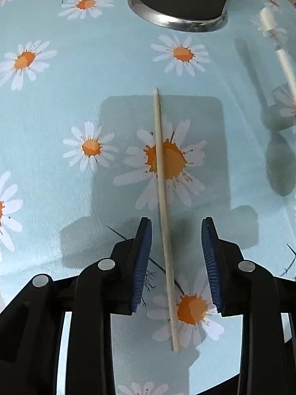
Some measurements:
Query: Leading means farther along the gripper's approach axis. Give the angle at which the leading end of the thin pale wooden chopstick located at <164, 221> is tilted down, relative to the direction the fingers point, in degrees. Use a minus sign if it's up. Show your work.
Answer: Ends: upper <156, 88>; lower <177, 352>
Axis, lower to upper (right, down, forward): [-0.06, -0.99, 0.11]
Fingers: [0.12, -0.38, 0.92]
Result: -62
